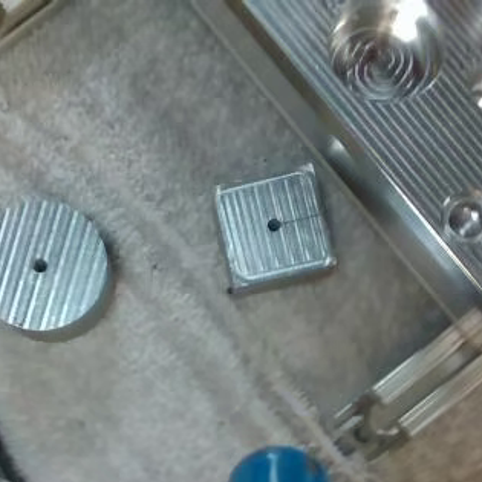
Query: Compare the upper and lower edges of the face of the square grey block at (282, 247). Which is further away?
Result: Upper.
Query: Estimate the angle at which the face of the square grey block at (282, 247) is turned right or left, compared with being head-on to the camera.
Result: 5° right.
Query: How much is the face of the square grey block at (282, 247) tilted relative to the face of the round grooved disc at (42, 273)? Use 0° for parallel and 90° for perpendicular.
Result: 1°.
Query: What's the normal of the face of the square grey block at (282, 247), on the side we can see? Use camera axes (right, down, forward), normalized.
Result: [0.04, -0.26, -0.97]
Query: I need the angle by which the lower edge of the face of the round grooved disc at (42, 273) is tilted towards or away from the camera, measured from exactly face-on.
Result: 13° towards.
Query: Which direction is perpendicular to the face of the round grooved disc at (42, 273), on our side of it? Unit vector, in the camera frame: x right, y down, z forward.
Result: [0.03, -0.25, -0.97]
